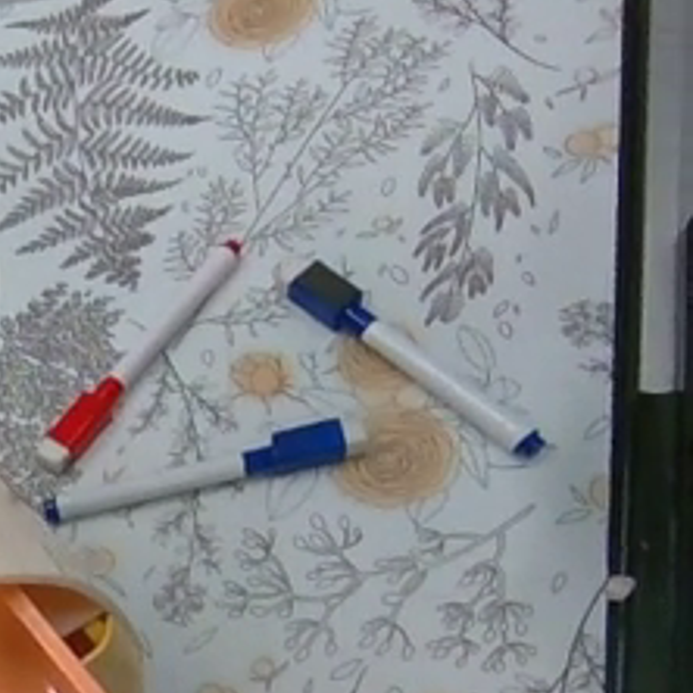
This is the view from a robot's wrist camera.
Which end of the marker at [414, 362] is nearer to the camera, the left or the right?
The right end.
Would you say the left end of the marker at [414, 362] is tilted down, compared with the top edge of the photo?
No.
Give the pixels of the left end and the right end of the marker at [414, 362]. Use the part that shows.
[297, 275] and [537, 454]
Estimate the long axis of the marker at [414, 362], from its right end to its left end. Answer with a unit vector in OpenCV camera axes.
[-0.72, -0.62, 0.31]
